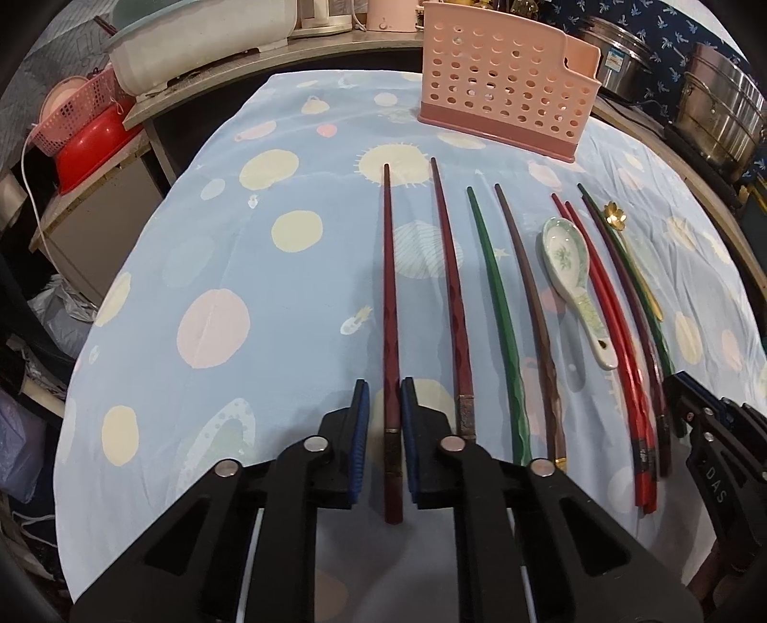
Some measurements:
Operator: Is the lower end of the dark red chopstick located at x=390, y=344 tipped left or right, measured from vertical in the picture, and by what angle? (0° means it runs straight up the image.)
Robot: 1 degree right
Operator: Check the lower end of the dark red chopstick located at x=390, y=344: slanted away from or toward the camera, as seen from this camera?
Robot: Toward
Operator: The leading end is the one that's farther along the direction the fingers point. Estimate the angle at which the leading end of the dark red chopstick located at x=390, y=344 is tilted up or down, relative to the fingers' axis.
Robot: 42 degrees up
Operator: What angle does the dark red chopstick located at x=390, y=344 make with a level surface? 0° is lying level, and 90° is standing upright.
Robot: 1 degree
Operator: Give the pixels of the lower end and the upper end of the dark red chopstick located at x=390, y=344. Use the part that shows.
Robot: x=393, y=524 and x=386, y=164
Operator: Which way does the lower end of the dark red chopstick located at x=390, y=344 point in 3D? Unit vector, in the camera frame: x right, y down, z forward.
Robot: (0.01, 0.84, -0.54)
